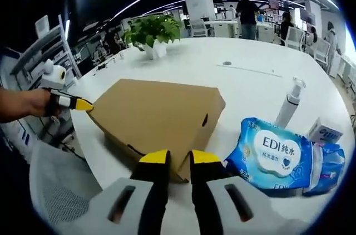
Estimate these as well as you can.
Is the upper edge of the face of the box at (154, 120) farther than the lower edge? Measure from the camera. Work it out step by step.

Normal (right, down, forward): x=-0.24, y=-0.61, z=-0.75
Result: Yes.

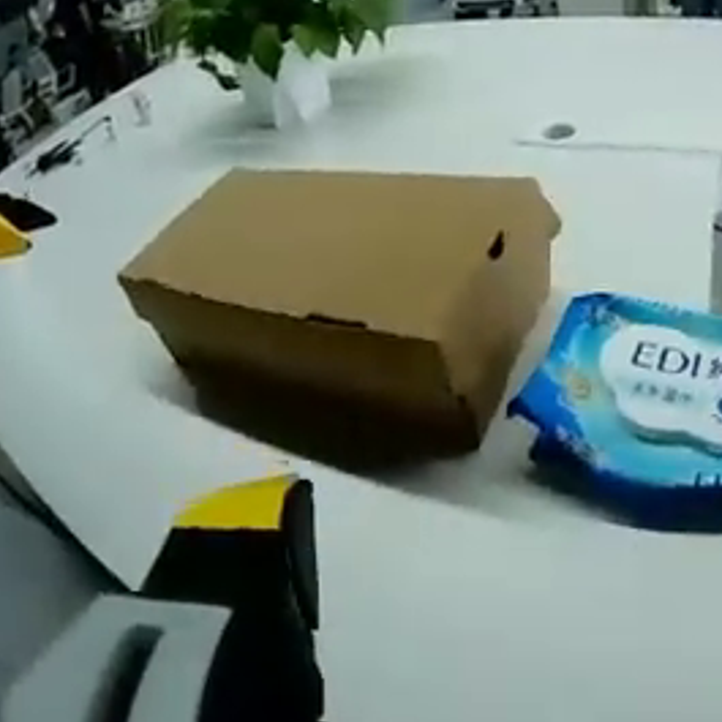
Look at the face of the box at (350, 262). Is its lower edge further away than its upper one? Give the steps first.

Normal (right, down, forward): x=-0.33, y=-0.67, z=-0.66
Result: No.

